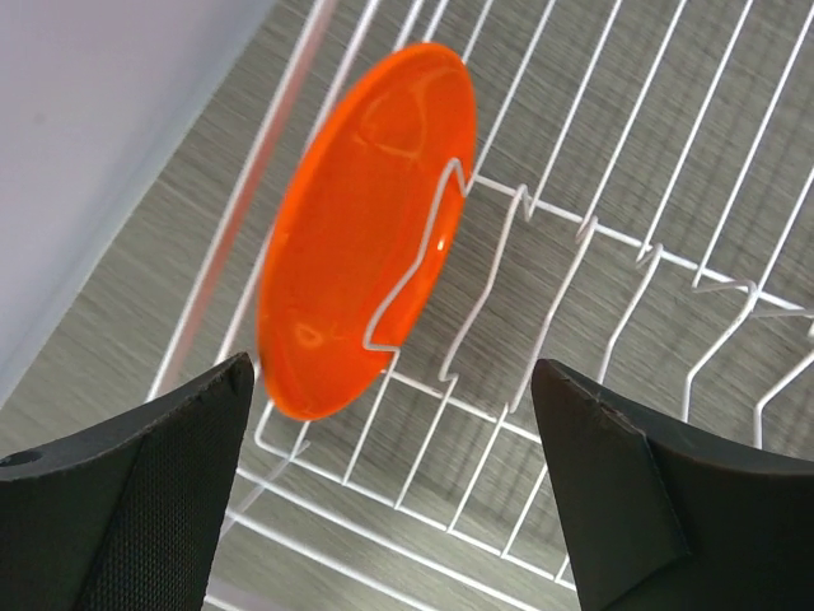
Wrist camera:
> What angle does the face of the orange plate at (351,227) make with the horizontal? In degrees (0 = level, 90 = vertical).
72°
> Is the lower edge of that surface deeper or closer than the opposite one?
Deeper
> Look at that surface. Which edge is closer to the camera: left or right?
Left
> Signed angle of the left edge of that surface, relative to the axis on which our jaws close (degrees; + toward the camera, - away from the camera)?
57
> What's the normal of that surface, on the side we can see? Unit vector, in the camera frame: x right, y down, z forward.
[0.84, 0.40, -0.37]
